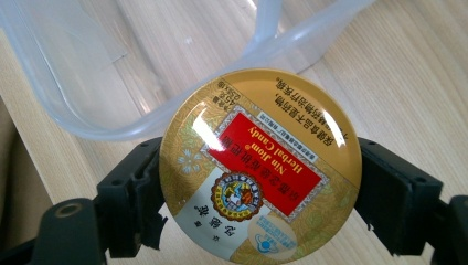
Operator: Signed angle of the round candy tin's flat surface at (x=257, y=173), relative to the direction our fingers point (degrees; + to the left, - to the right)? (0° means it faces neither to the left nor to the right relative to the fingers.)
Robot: 3
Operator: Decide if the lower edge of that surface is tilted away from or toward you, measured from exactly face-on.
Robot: away from me
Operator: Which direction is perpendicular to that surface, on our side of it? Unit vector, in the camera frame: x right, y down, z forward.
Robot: [-0.05, 0.11, -0.99]
